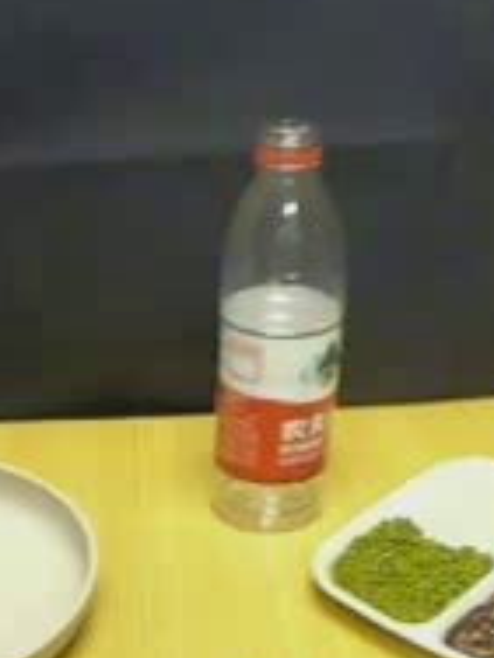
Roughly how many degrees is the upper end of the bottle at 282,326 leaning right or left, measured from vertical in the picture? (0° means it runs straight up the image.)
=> Right by 2°
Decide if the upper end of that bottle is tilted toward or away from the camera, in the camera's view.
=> Toward the camera
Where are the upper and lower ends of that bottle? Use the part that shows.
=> 284,120 and 269,531
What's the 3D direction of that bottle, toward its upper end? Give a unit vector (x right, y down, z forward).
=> x=0.02, y=-0.97, z=-0.26
